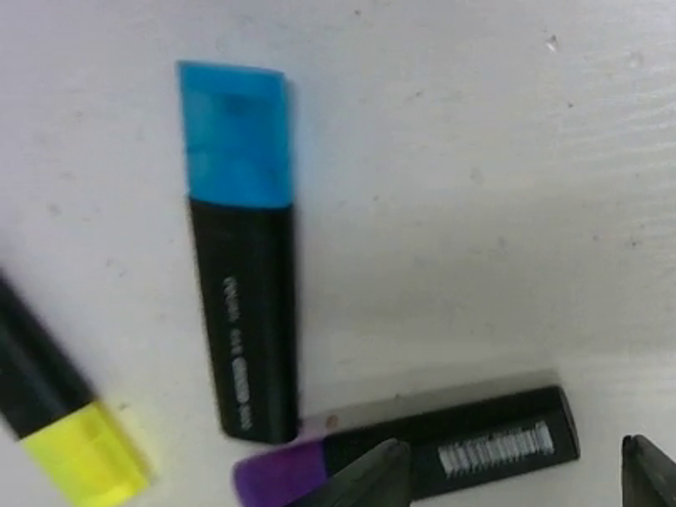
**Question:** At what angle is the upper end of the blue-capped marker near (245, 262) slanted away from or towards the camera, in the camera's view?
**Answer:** towards by 20°

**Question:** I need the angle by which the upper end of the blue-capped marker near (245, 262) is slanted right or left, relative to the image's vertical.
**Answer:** left by 5°

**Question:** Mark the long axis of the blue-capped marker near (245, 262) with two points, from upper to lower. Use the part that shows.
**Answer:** (228, 64) and (261, 444)

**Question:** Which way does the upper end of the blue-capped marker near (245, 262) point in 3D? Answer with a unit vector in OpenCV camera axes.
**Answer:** [0.00, -0.95, -0.31]

